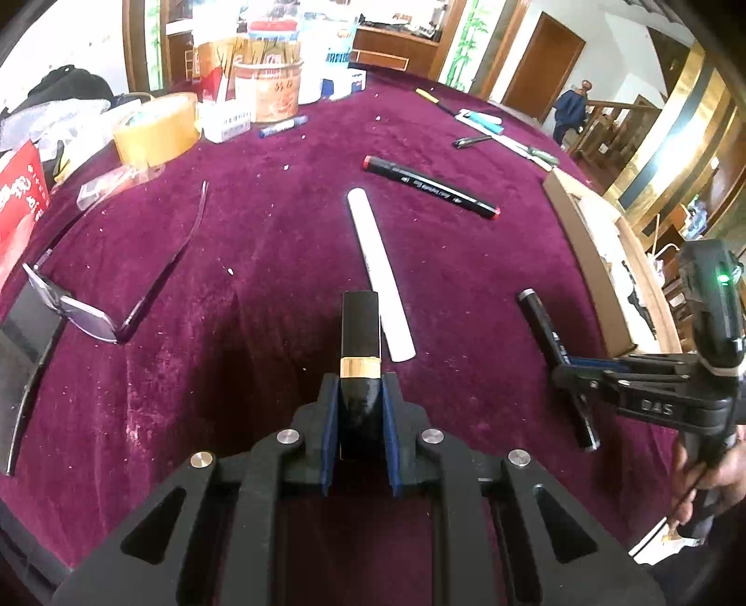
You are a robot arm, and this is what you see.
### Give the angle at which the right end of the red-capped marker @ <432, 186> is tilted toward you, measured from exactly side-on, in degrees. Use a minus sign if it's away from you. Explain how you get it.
Ends: right <498, 217>; left <363, 161>
Axis, left to right (right, down, forward): x=0.93, y=0.35, z=0.05
Result: -6

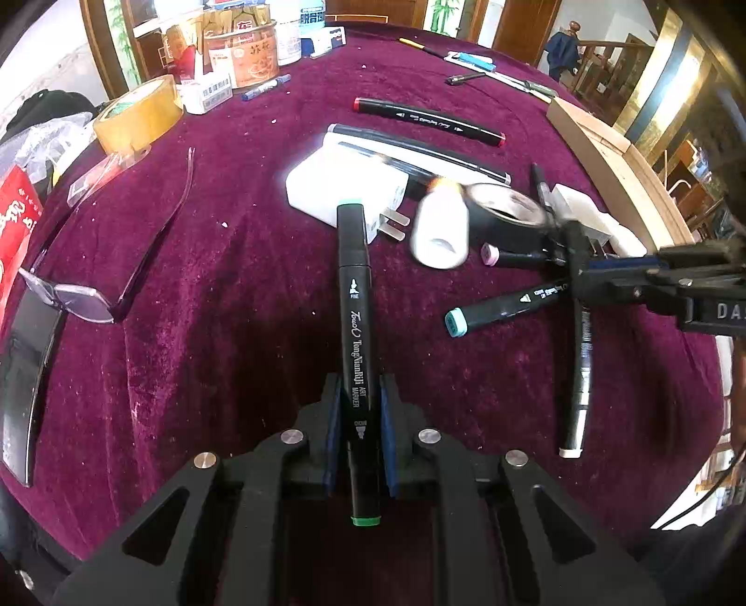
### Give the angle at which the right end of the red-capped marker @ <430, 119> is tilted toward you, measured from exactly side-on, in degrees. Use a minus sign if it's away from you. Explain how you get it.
Ends: right <504, 143>; left <353, 103>
Axis, left to right (right, down, forward): x=0.98, y=0.22, z=0.03
Result: -5

